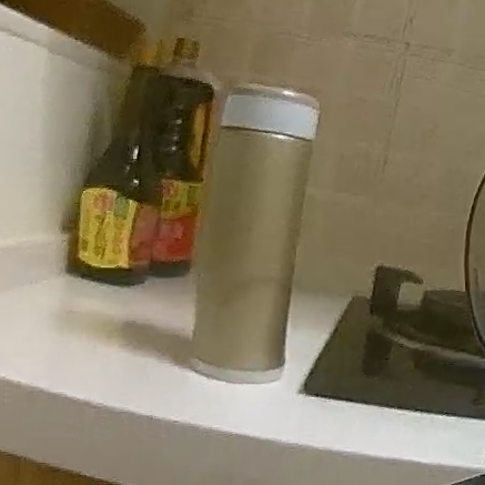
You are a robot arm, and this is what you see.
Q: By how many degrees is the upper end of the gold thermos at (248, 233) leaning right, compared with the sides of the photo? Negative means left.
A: 7
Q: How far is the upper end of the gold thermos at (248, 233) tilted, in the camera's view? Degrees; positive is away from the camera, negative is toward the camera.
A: -4
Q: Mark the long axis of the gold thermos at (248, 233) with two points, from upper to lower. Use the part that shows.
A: (271, 86) and (235, 382)
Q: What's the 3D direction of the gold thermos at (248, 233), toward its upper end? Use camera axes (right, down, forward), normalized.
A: [0.12, -0.99, -0.07]
